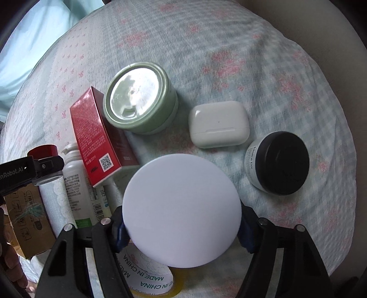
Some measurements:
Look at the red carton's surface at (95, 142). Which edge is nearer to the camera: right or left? right
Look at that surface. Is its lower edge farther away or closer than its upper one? closer
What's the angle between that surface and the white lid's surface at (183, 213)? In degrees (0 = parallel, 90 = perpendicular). 11 degrees
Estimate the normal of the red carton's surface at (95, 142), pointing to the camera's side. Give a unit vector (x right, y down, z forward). (-0.10, -0.08, -0.99)
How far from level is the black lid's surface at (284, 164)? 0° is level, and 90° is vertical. 6 degrees
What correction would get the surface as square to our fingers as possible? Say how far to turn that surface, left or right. turn it 12 degrees right
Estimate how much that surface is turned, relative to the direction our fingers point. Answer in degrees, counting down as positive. -14
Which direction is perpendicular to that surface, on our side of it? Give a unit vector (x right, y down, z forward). (-0.20, -0.04, -0.98)
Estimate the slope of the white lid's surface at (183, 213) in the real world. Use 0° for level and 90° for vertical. 10 degrees
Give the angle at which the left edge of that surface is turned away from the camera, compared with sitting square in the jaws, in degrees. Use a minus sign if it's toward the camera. 2
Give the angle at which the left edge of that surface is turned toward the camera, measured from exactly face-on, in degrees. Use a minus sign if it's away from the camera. -2
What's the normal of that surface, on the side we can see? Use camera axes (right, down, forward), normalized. (-0.03, -0.26, -0.97)
